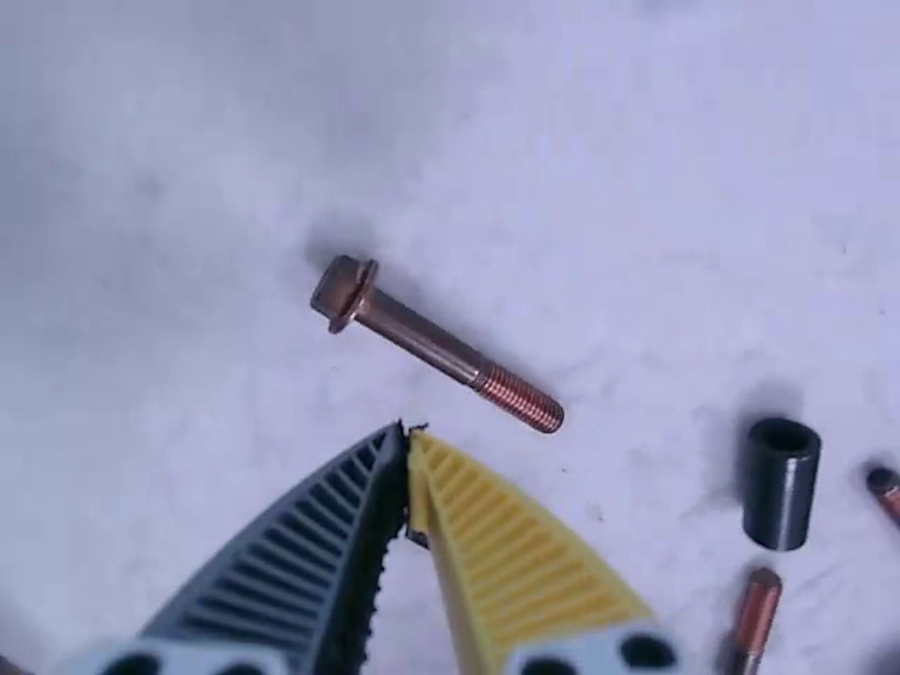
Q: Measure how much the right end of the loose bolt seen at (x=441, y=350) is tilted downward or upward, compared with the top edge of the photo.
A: 31° down
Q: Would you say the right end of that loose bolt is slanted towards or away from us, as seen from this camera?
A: Away
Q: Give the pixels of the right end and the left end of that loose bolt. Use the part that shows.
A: (x=563, y=423) and (x=320, y=277)
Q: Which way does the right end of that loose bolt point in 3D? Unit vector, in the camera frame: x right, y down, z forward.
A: (0.81, 0.49, 0.32)
